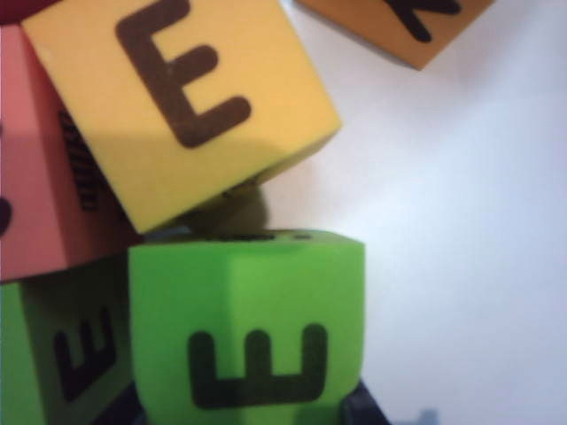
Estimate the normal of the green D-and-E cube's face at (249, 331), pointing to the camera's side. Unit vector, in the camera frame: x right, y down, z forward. x=0.08, y=0.02, z=-1.00
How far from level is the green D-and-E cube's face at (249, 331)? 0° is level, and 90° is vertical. 3 deg
